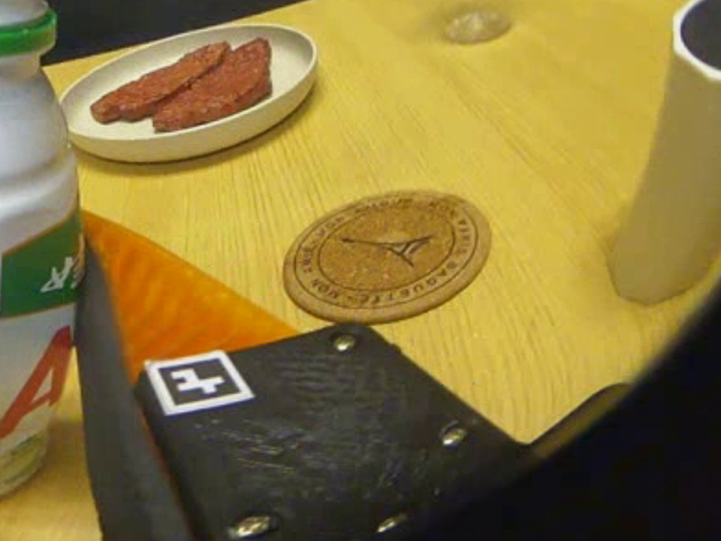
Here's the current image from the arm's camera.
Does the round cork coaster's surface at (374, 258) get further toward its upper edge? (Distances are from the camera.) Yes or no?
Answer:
yes
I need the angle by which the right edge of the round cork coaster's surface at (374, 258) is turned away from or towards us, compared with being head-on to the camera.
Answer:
7 degrees towards us
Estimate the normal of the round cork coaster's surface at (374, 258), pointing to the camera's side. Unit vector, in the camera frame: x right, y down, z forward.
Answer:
x=-0.08, y=-0.73, z=-0.68
